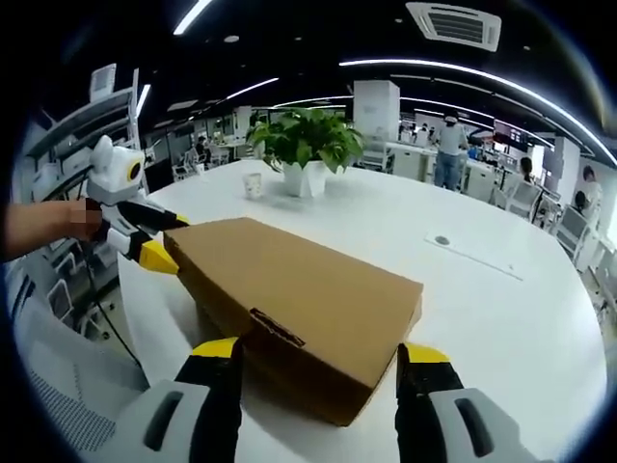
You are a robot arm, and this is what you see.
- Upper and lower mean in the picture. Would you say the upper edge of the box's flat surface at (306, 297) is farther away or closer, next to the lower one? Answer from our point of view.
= farther away
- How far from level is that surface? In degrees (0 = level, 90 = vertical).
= 11°
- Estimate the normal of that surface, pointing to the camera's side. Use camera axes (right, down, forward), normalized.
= x=0.08, y=-0.94, z=-0.34
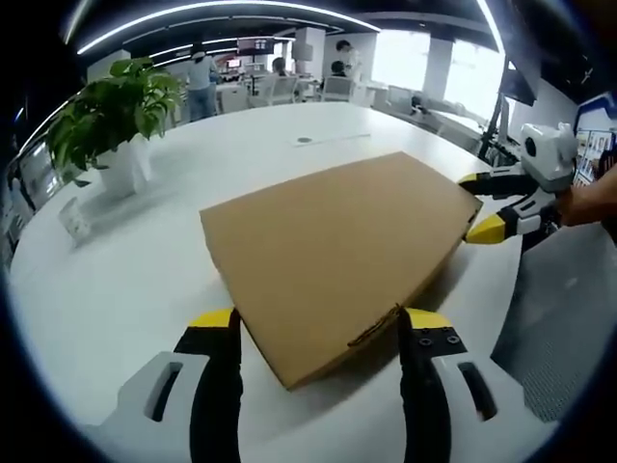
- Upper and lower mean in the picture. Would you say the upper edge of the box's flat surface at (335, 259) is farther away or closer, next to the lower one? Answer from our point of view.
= farther away
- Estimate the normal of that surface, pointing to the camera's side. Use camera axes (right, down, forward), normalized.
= x=0.04, y=-0.70, z=-0.72
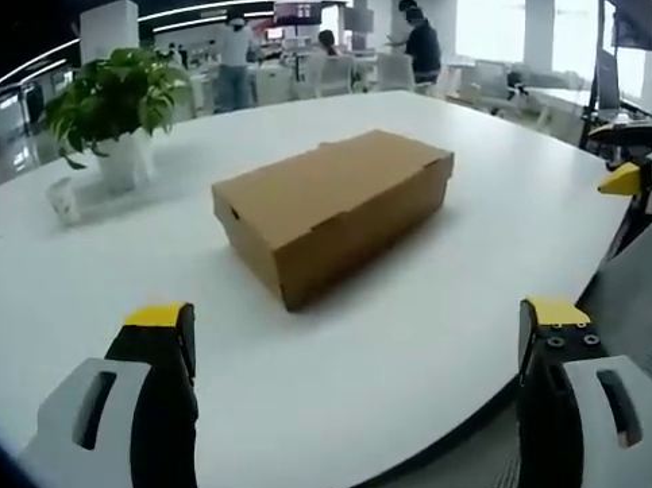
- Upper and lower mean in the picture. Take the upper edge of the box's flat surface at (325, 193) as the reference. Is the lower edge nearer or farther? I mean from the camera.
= nearer
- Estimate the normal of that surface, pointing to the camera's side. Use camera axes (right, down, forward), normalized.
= x=-0.06, y=-0.76, z=-0.65
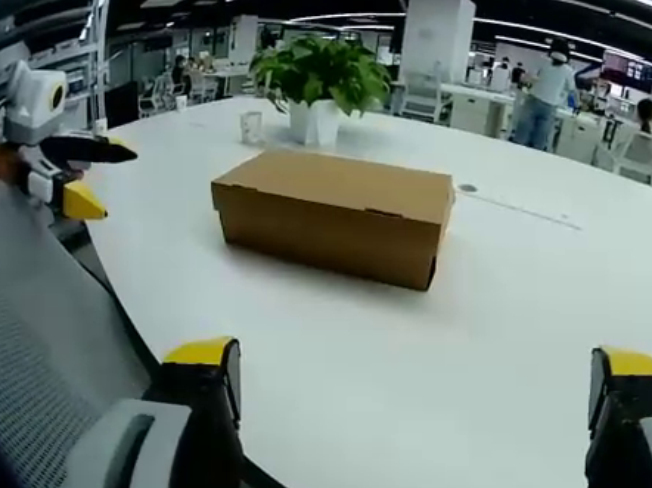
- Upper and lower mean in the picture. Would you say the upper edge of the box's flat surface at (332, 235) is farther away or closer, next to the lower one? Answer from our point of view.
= closer
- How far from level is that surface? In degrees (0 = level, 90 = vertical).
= 88°
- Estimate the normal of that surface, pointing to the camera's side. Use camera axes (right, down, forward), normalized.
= x=-0.40, y=0.55, z=-0.73
